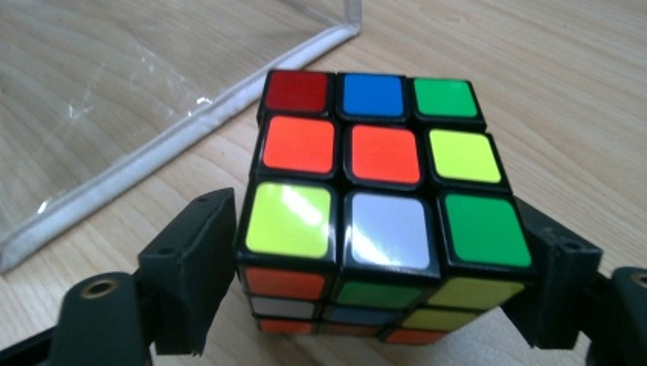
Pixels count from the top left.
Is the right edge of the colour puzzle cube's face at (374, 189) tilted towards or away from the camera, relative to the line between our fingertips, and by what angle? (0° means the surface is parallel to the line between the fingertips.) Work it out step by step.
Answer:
Normal (right, down, forward): [0.07, -0.57, -0.82]
Line between the fingertips: [1.00, 0.01, 0.01]
Result: 4° away.
